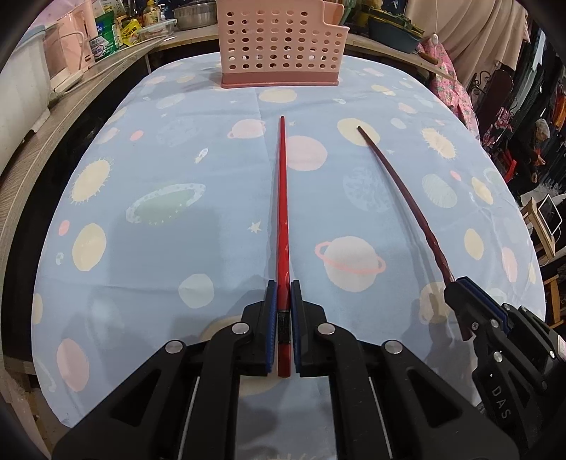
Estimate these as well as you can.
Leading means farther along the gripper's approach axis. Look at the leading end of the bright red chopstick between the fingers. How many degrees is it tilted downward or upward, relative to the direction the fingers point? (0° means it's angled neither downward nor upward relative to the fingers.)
43° upward

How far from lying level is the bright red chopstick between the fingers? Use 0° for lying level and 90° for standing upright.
4°

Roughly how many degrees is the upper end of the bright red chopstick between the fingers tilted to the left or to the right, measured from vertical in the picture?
0°

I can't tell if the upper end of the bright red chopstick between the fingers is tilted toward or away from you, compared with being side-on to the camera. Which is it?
Away from me

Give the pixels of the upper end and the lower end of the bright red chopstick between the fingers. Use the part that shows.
(282, 116) and (284, 377)

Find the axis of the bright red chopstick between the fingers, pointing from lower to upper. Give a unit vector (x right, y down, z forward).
x=-0.01, y=-0.85, z=0.53

